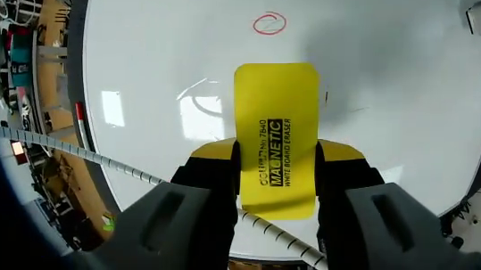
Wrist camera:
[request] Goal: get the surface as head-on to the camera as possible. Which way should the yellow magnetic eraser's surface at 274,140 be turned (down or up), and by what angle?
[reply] Turn it up by 17°.
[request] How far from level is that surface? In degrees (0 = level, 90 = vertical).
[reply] 6°.
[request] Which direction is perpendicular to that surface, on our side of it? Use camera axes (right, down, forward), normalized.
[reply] x=-0.22, y=0.27, z=-0.94
